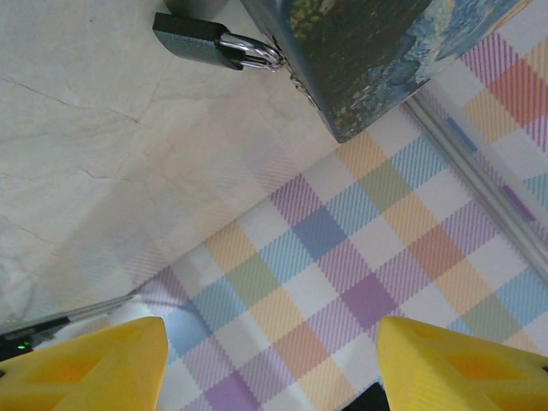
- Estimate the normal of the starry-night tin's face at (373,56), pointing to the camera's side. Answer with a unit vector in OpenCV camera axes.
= x=0.57, y=0.81, z=-0.13
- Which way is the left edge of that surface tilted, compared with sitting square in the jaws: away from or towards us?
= Towards us.
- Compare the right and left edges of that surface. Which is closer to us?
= The left edge.
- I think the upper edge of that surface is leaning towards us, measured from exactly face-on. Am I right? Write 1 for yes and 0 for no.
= 1
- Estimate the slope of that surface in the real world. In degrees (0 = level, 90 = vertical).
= 0 degrees.
